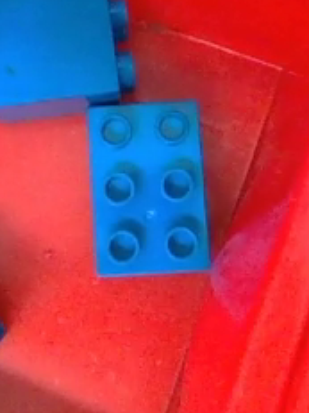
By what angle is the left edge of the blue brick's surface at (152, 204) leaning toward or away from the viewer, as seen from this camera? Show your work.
Normal (right, down, forward): [0.01, 0.01, -1.00]
Result: toward by 1°
